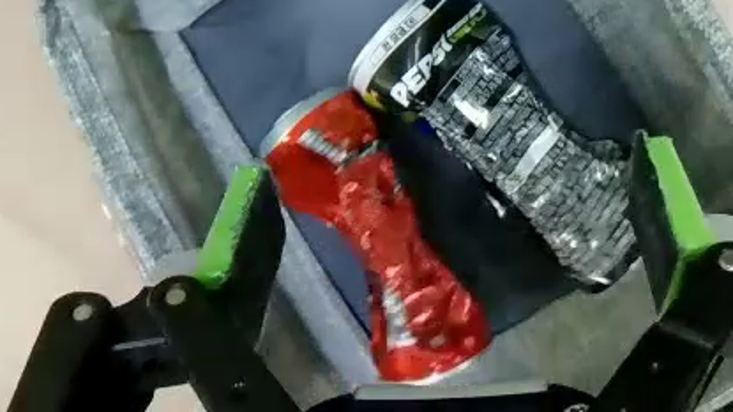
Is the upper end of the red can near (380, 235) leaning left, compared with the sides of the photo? yep
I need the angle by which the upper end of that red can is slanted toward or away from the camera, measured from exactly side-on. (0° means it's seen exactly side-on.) toward the camera by 5°
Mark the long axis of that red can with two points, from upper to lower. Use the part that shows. (302, 103) and (460, 365)
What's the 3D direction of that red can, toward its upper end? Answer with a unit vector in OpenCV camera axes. (-0.51, -0.86, -0.03)
